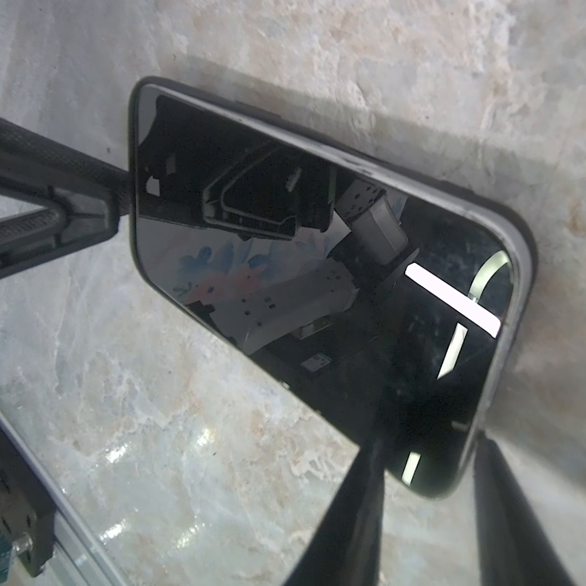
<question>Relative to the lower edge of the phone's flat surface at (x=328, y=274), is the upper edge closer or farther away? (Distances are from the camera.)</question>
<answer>closer</answer>
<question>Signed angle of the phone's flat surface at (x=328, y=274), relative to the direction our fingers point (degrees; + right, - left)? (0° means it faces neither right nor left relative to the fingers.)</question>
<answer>-29</answer>
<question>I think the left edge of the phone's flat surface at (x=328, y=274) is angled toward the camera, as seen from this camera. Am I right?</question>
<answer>no</answer>
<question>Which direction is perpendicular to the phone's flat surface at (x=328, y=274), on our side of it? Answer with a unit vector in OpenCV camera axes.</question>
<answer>[-0.71, 0.28, -0.65]</answer>
